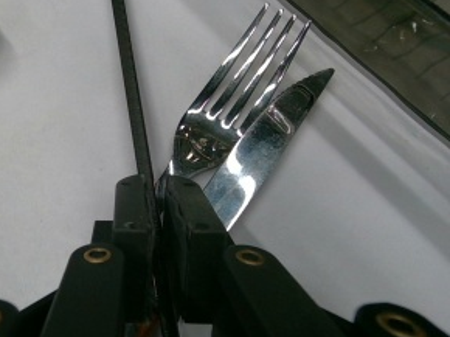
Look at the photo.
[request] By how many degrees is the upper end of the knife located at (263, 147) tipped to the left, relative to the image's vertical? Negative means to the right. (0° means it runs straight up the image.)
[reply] -36
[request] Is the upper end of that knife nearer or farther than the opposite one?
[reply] farther
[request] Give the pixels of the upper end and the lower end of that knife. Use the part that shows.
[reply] (322, 64) and (212, 218)
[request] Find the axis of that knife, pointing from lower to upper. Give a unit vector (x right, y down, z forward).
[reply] x=0.54, y=-0.76, z=0.36
